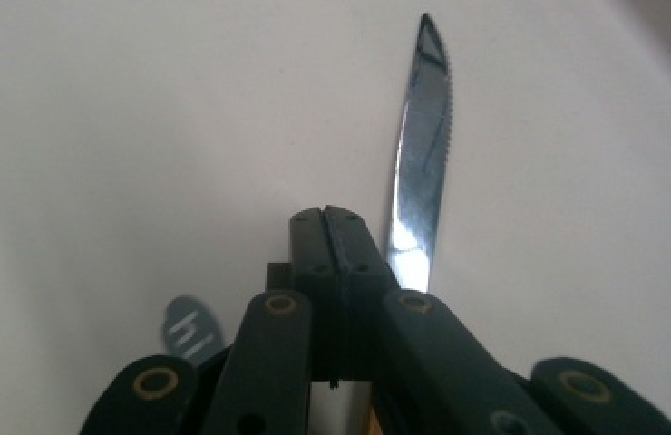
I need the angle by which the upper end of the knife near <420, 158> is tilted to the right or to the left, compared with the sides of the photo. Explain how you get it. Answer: Ends: upper <435, 14>; lower <406, 288>
Result: To the right by 6°
